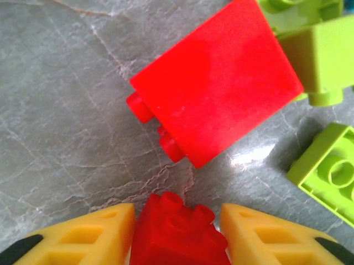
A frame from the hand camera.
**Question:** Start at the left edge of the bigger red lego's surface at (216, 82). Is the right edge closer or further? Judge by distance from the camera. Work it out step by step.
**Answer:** Normal (right, down, forward): (0.11, 0.23, -0.97)
Result: further

